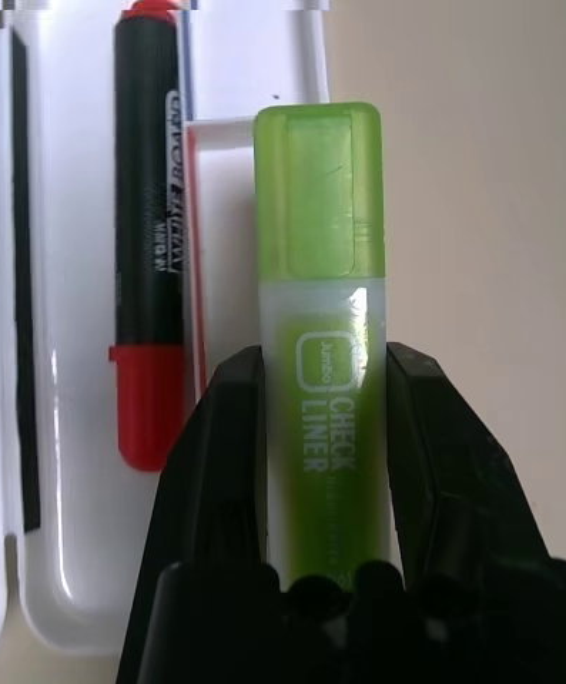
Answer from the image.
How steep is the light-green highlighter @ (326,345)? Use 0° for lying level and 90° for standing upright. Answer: 10°
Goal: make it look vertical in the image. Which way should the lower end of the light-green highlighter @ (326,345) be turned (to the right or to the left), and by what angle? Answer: turn it left by 1°
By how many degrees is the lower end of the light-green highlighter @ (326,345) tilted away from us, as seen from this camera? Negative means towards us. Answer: 6
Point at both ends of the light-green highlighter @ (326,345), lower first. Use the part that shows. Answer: (328,587) and (323,103)
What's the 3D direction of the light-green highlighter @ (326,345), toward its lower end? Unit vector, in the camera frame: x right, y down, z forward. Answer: (0.02, 1.00, 0.07)
